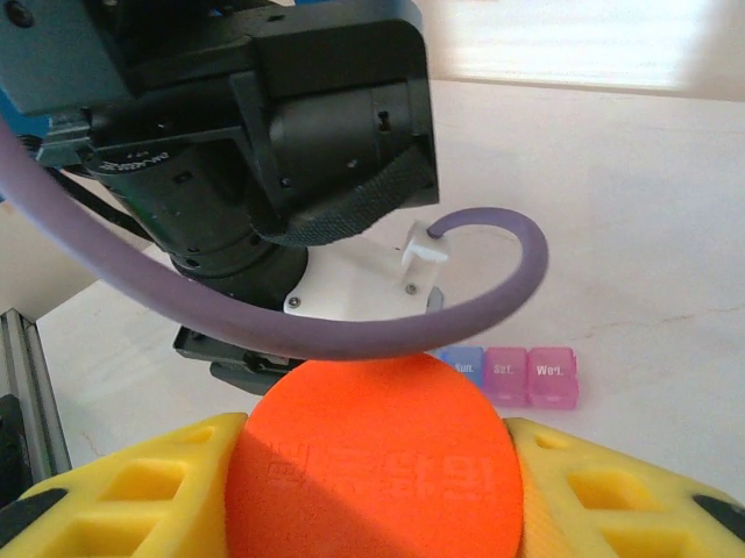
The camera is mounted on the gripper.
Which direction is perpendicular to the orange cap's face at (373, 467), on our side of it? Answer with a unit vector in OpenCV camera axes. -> [-0.04, -0.55, -0.83]
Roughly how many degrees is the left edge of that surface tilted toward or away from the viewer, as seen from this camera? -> 2° away.
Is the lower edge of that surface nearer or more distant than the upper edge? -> Nearer.
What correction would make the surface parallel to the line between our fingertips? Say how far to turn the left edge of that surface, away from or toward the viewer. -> Turn it 2° toward the viewer.
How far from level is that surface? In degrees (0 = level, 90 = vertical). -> 21°.
